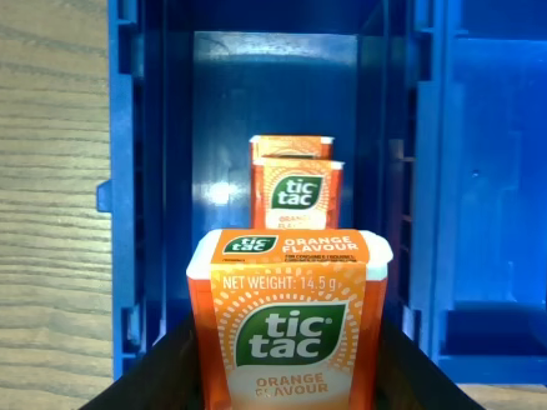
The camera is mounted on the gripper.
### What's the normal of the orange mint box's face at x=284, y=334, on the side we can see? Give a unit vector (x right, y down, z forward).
[-0.03, 0.31, -0.95]

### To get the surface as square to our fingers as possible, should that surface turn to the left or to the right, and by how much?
turn it left by 3 degrees

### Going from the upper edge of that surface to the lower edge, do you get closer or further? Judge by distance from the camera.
further

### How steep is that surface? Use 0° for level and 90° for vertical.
12 degrees

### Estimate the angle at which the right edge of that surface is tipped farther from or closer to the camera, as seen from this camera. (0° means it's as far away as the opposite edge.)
closer by 1 degree

